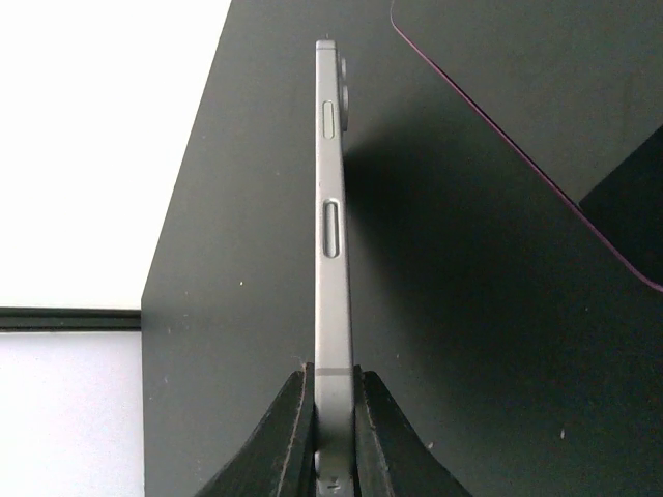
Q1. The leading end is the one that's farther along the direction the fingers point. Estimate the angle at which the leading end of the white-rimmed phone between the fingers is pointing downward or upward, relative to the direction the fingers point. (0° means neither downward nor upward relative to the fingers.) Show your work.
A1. Ends: upper (328, 40); lower (335, 495)
Axis, lower to upper (right, down, forward): (-0.01, -0.84, 0.54)
Fingers: (0.02, -0.42, 0.91)
Result: 32 degrees upward

